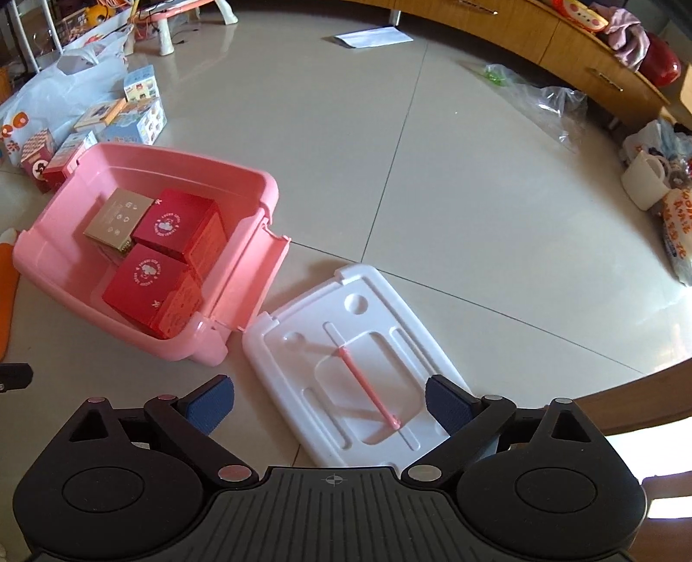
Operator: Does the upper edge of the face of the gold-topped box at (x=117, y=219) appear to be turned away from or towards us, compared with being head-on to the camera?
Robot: away
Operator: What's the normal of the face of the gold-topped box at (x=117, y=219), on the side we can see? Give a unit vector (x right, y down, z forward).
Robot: (0.14, -0.43, -0.89)
